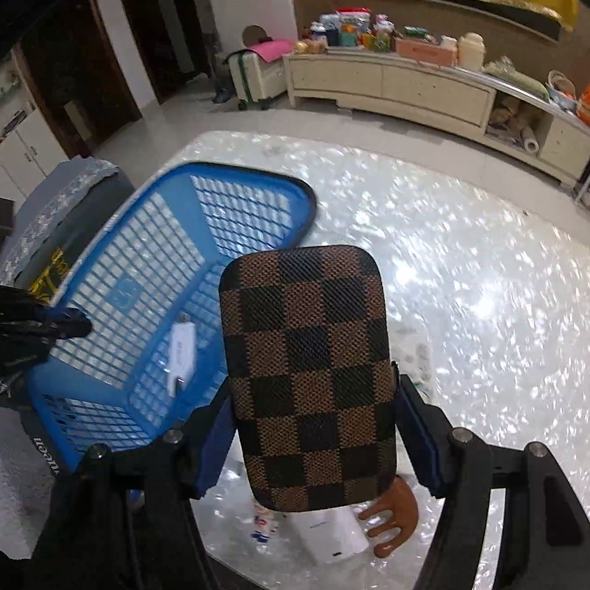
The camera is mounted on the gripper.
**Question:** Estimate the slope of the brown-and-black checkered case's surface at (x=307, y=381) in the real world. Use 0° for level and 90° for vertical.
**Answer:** 16°

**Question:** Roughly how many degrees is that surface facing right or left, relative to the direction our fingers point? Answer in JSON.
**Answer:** {"direction": "right", "degrees": 1}

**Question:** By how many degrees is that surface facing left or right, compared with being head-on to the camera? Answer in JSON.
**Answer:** {"direction": "left", "degrees": 1}

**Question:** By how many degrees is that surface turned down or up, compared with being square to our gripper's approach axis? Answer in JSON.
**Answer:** {"direction": "up", "degrees": 27}

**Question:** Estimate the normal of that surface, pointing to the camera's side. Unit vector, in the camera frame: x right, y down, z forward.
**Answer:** x=-0.06, y=-0.25, z=-0.97

